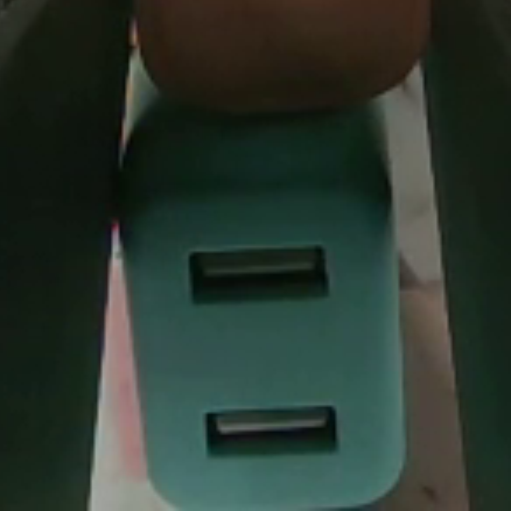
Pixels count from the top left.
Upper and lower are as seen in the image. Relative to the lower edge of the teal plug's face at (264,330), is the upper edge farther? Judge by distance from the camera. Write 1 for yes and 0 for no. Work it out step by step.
Normal (right, down, forward): [0.01, 0.59, -0.81]
Result: 0
